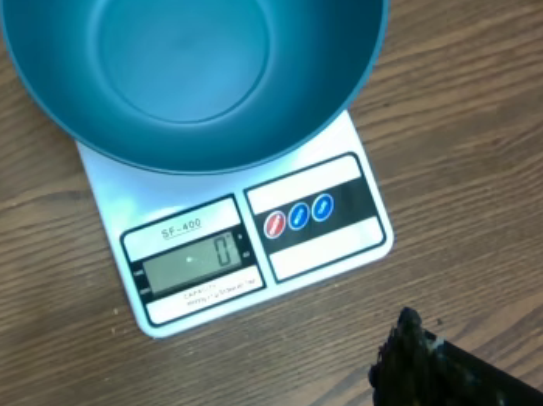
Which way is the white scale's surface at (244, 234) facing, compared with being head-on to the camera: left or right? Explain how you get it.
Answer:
Normal (right, down, forward): [0.25, 0.00, -0.97]
Result: Right
